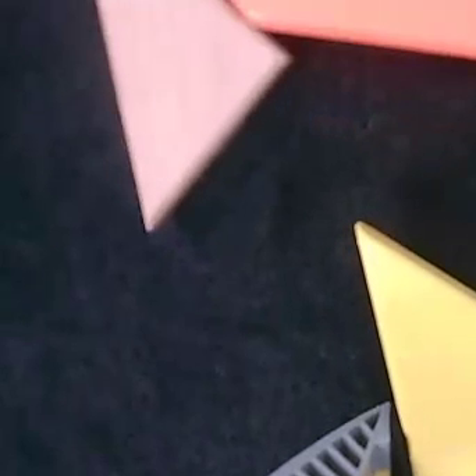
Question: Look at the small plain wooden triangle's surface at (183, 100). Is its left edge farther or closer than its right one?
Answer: Farther.

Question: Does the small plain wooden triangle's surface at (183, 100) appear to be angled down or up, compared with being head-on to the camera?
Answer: Down.

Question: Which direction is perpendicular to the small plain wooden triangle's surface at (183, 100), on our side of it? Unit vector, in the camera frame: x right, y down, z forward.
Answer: [-0.37, 0.32, -0.88]

